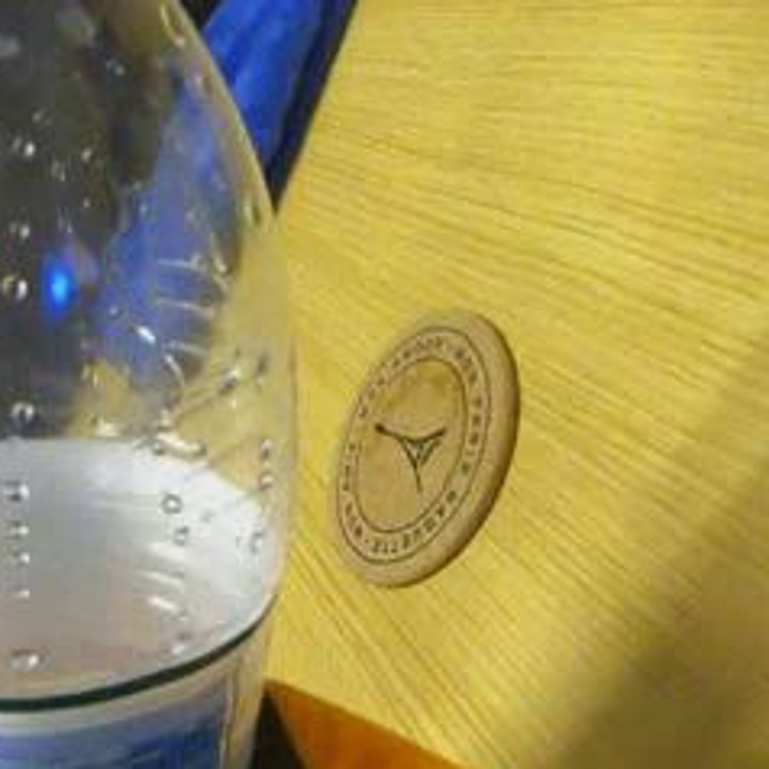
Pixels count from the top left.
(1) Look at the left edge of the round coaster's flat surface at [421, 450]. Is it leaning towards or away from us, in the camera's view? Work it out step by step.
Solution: Normal (right, down, forward): x=-0.82, y=-0.25, z=-0.51
Result: Away from us.
